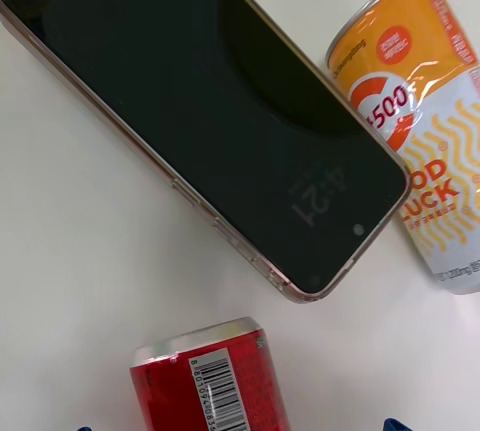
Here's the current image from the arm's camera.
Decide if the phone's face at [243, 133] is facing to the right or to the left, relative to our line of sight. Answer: to the right
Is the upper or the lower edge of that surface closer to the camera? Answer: the lower edge
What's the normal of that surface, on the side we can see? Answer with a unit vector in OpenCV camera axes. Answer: (0.24, -0.34, -0.91)
